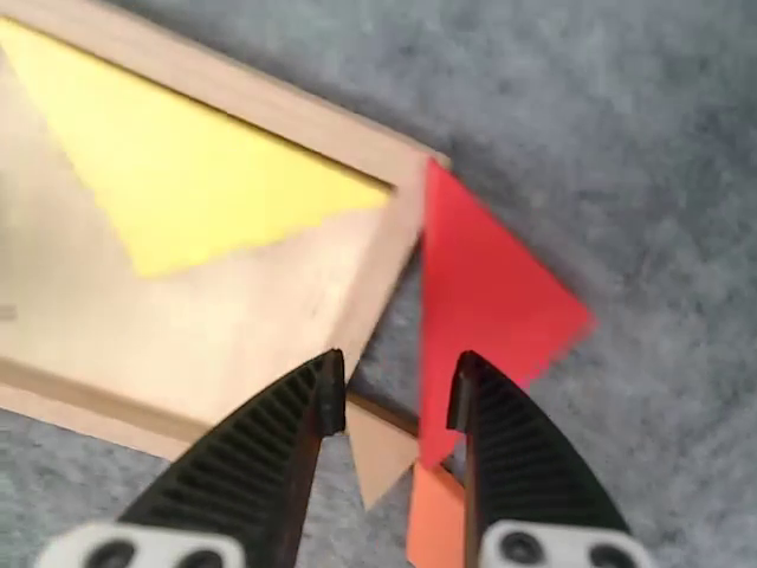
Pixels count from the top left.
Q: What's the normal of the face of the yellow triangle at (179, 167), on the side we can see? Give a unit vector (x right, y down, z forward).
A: x=-0.07, y=0.47, z=-0.88
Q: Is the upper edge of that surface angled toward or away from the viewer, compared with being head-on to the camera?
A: Toward.
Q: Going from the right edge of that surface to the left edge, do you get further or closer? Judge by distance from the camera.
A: Further.
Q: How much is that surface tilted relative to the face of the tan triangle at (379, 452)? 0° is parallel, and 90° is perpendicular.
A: 3°.
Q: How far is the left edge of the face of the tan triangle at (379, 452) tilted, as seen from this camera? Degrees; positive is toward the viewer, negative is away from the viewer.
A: -2
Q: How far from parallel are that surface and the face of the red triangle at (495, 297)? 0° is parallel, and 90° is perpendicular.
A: 0°.
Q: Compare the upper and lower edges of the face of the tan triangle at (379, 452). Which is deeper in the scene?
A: Lower.
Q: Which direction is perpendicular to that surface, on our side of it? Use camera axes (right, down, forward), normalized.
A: x=-0.02, y=0.45, z=-0.89
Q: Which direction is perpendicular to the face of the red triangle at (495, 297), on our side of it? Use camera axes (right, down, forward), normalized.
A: x=-0.02, y=0.44, z=-0.90
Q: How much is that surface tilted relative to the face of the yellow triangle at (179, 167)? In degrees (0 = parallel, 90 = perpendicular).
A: 4°.
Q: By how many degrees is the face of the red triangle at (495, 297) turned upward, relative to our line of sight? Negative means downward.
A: -28
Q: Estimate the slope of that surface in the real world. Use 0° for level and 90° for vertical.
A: 1°.
